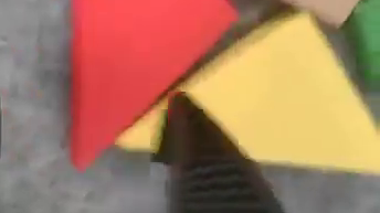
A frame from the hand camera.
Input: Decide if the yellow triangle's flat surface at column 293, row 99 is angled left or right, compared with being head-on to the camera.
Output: right
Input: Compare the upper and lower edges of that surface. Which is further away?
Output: lower
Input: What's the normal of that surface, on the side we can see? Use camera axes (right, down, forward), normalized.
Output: x=0.32, y=0.40, z=-0.86
